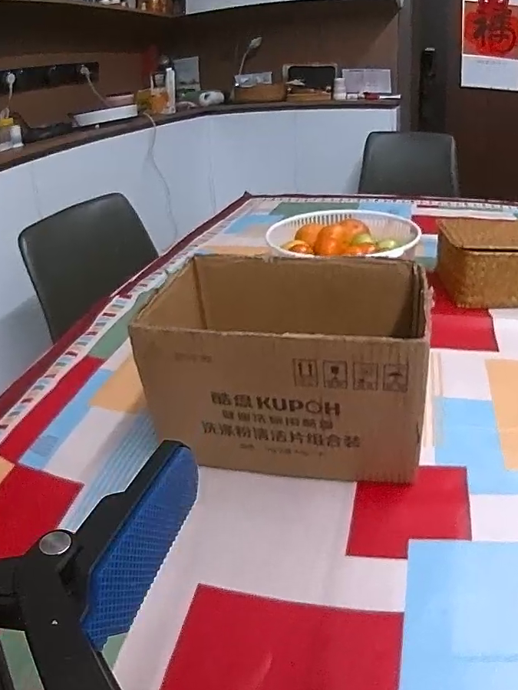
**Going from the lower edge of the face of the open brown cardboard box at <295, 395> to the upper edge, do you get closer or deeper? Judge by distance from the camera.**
closer

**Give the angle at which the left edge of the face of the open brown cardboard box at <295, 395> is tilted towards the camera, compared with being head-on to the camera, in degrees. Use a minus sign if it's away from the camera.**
-15

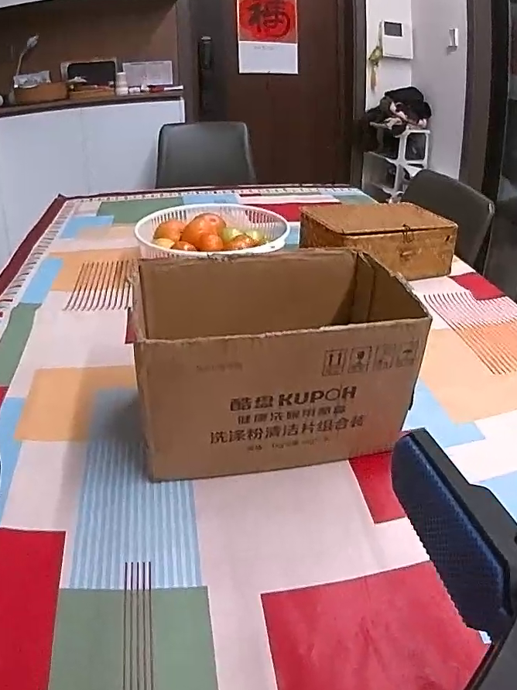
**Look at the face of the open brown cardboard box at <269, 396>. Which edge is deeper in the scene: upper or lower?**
lower

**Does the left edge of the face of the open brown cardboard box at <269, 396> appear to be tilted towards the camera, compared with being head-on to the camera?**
yes

